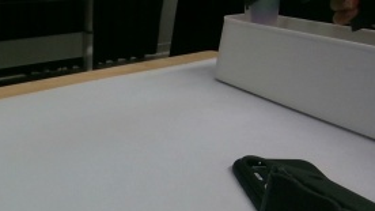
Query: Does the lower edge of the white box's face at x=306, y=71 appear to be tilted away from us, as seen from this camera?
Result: yes
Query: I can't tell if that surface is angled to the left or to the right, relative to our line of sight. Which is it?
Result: left
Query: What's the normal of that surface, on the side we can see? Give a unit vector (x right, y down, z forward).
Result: (-0.68, 0.22, -0.70)
